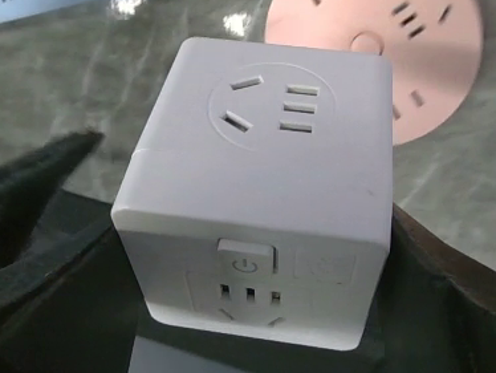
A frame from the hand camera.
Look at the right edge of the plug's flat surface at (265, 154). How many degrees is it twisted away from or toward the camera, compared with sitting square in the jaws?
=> 0 degrees
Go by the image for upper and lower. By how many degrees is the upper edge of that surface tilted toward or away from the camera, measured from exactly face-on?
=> Away from the camera by 39 degrees
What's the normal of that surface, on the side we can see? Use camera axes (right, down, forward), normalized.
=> (-0.05, -0.58, -0.82)
